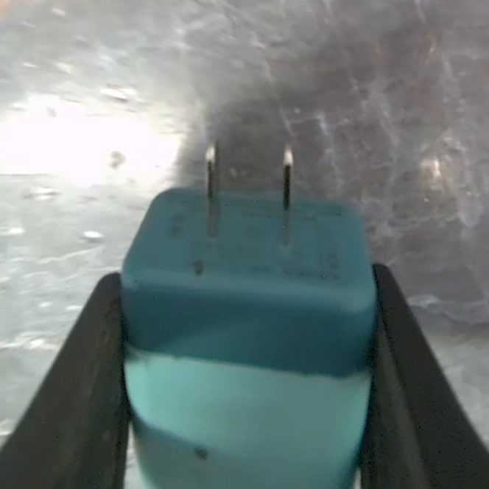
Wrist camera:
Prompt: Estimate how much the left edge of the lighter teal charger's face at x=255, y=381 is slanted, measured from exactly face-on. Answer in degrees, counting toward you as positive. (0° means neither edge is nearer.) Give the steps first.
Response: Normal (right, down, forward): x=-0.06, y=0.49, z=-0.87
Result: -3

